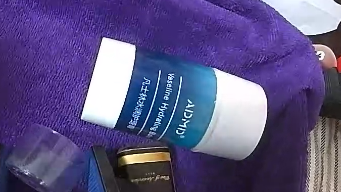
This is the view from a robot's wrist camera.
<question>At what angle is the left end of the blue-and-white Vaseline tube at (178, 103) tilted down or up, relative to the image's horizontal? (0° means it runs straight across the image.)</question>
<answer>up by 18°</answer>
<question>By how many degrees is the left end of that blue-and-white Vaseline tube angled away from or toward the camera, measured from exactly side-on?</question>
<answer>toward by 19°</answer>
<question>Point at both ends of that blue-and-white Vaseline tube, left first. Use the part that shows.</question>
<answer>(90, 75) and (264, 133)</answer>
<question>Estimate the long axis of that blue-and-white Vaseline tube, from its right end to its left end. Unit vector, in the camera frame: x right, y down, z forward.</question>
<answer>x=-0.92, y=-0.30, z=-0.26</answer>
